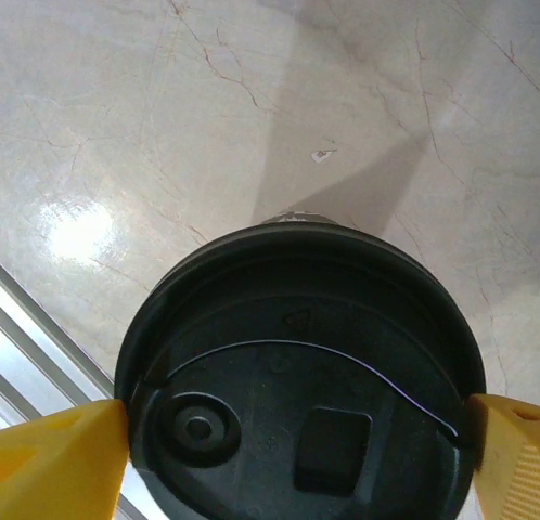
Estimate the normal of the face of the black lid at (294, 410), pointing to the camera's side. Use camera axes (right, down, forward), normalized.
x=-0.10, y=0.15, z=-0.98
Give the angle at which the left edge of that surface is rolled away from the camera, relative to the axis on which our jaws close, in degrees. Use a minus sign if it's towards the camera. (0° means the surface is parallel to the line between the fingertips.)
3
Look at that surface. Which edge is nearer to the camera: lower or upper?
upper
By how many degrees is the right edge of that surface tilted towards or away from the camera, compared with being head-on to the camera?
towards by 3°
